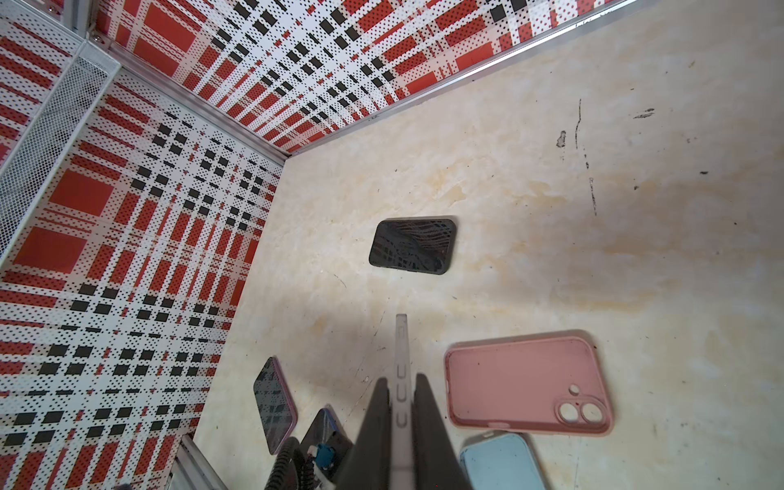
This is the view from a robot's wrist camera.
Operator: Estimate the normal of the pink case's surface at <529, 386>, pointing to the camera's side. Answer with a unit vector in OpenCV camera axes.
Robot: x=-0.60, y=-0.33, z=-0.73
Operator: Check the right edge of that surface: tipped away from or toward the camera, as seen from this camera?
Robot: toward
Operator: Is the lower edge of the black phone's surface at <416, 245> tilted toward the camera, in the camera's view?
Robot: yes
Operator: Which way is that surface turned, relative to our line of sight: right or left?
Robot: left
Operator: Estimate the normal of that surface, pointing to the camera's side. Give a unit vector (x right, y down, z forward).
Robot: x=-0.64, y=-0.30, z=-0.70
